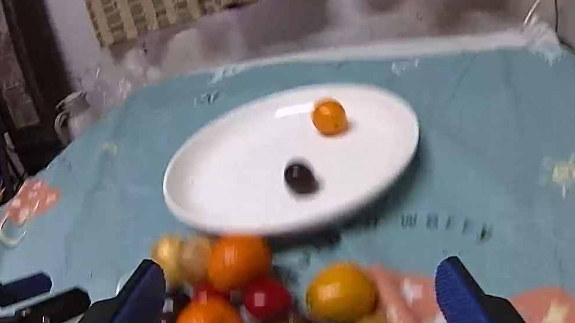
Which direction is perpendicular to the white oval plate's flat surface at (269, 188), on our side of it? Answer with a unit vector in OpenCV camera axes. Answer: (-0.27, -0.81, -0.52)
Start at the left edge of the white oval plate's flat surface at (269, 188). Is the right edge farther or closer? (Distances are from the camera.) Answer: Closer.
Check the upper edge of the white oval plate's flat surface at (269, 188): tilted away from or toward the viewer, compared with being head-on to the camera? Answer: Away.
